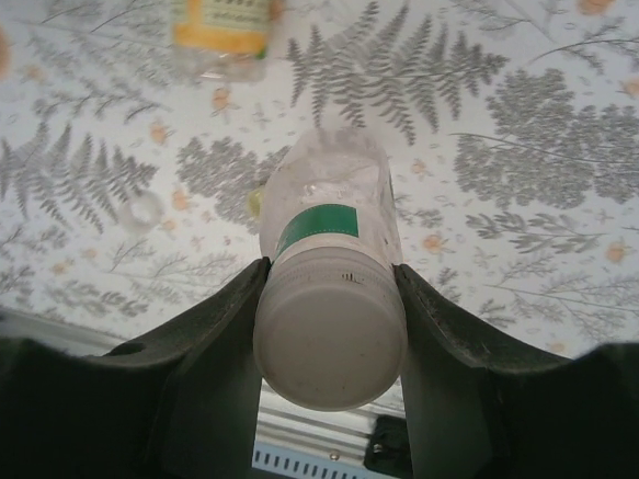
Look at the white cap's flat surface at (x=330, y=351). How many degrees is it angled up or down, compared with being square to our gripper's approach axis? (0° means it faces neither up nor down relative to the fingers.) 37 deg up
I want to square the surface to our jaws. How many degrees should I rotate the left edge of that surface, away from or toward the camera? 0 deg
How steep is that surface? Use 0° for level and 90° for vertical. 10 deg
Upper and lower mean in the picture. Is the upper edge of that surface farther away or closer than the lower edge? Closer
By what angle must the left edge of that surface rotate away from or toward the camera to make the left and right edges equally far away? Turn it 2 deg toward the camera
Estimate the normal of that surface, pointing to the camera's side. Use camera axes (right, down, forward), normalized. [-0.05, 0.28, -0.96]
